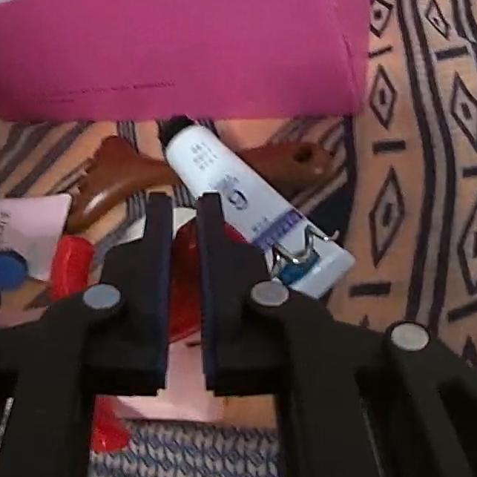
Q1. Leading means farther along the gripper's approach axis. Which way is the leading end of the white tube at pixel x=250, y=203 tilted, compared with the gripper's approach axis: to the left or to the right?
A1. To the left.

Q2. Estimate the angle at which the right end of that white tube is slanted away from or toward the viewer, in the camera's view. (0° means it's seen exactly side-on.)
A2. 15° toward the viewer.

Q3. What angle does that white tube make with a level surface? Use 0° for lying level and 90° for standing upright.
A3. 22°.

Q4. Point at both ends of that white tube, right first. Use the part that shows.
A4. x=336, y=283 and x=165, y=122

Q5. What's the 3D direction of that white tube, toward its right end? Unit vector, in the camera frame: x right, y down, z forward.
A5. x=0.69, y=0.69, z=-0.21

